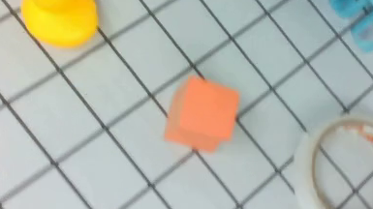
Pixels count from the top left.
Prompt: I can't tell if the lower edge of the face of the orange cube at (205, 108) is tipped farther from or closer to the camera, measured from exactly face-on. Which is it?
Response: closer to the camera

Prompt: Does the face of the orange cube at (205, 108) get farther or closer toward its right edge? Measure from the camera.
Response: farther

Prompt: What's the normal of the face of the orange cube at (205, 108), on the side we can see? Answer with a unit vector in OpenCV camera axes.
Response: x=0.28, y=-0.26, z=-0.93

